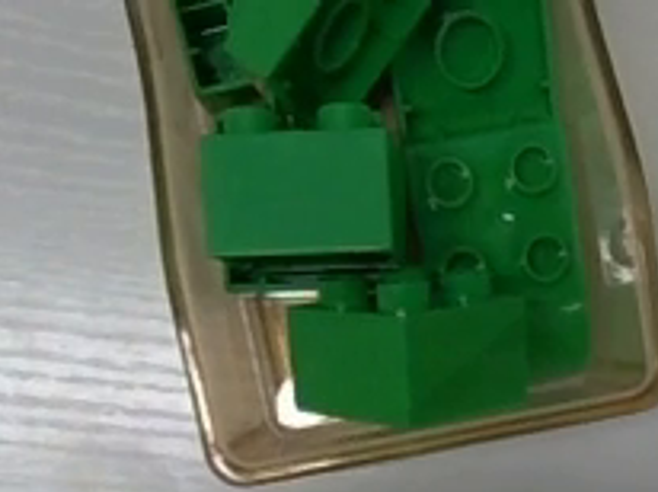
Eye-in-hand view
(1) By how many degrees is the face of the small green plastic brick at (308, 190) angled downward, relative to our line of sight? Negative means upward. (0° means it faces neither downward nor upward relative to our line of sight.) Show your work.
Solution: Normal (right, down, forward): (-0.18, -0.07, -0.98)
Result: -6
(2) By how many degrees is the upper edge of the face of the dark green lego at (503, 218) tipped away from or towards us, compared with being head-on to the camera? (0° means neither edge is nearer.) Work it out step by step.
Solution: Normal (right, down, forward): (0.01, -0.11, -0.99)
Result: Away by 7 degrees
